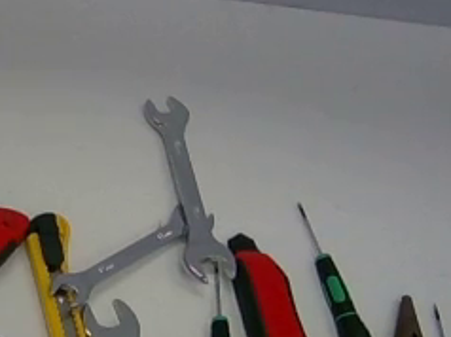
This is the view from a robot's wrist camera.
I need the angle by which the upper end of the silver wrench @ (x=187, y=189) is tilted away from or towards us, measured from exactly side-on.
39° away

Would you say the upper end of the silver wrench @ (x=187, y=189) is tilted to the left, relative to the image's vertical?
yes

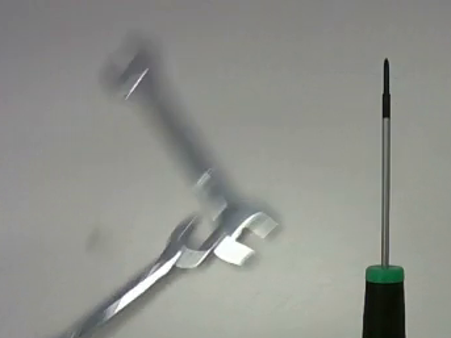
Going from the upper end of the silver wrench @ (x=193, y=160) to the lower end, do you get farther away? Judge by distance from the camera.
no

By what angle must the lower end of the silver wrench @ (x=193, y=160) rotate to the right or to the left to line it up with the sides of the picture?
turn it 33° left

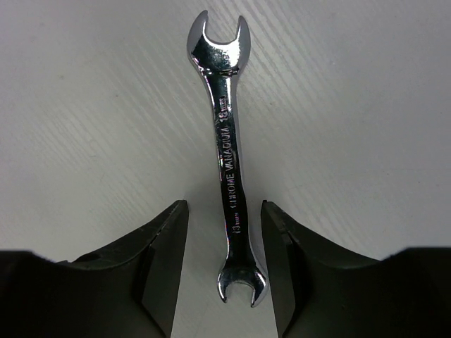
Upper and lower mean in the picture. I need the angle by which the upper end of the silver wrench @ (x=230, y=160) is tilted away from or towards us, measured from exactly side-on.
8° towards

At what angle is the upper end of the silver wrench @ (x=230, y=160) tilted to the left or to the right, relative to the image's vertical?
6° left

